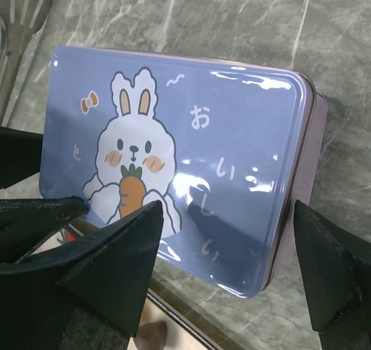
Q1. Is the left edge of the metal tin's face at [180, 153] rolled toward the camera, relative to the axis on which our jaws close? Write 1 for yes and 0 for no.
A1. 0

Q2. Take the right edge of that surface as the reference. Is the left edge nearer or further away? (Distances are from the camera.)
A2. Further away.

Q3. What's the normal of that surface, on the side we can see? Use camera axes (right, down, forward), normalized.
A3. [-0.60, 0.08, -0.80]

